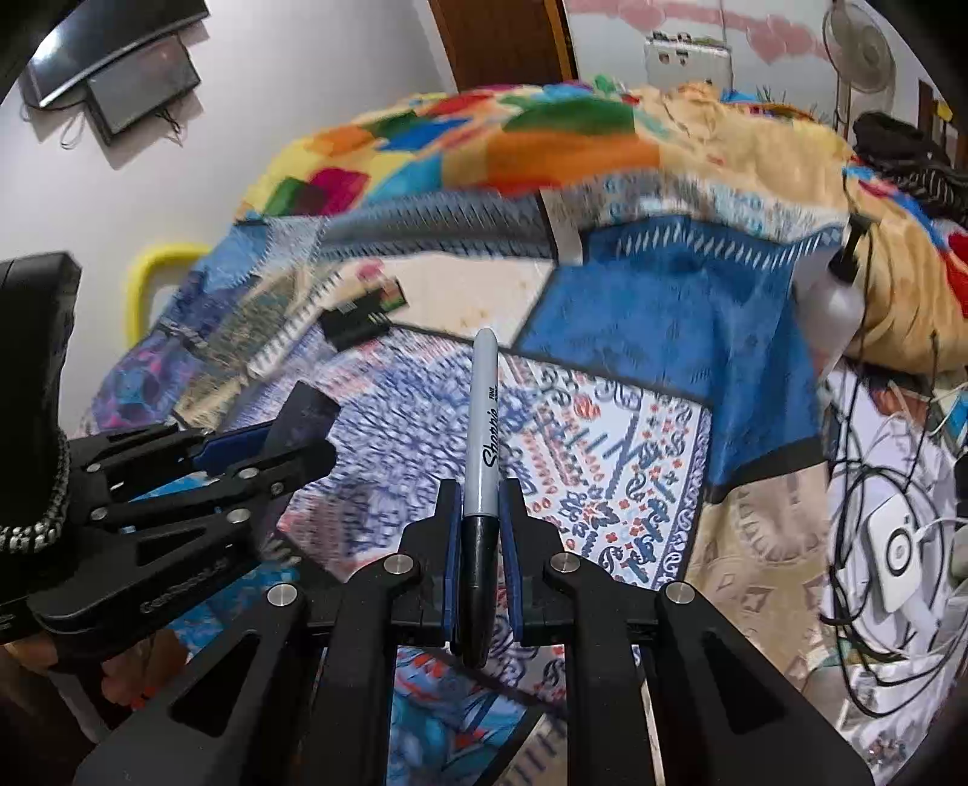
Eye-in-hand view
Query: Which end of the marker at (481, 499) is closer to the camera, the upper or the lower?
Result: Lower
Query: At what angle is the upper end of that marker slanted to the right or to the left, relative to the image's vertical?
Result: Right by 2 degrees
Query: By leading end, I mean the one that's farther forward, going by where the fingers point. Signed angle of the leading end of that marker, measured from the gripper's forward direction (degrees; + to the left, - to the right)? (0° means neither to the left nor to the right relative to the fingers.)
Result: -3
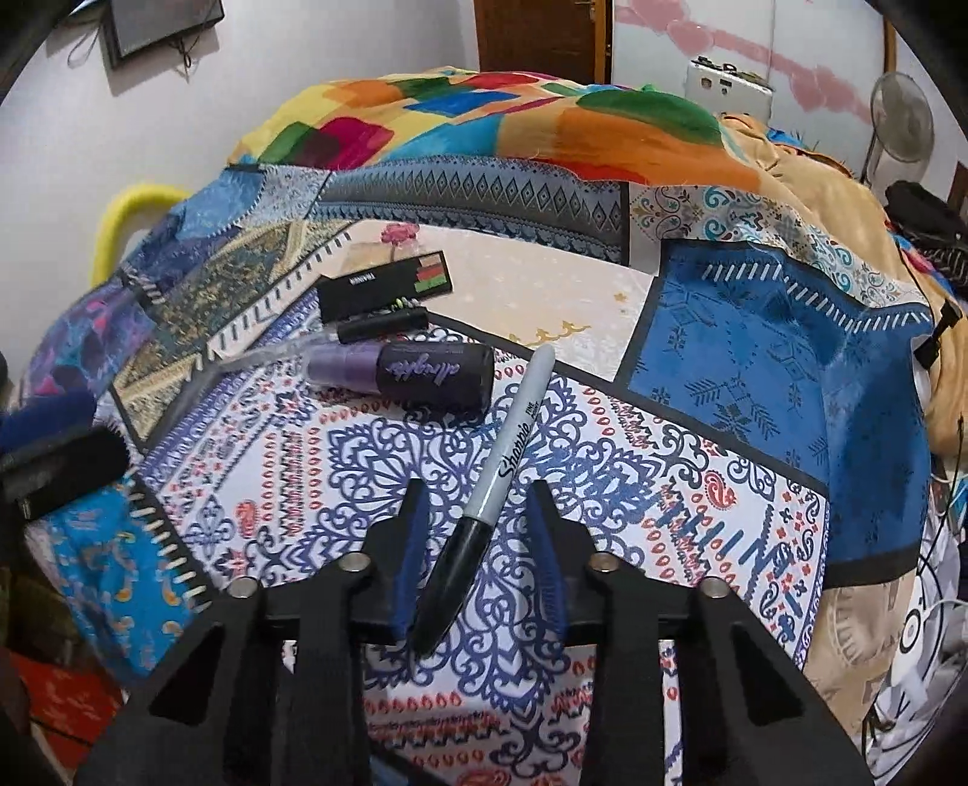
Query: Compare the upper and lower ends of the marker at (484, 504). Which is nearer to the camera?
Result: Lower
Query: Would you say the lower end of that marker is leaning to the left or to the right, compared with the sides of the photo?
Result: Left
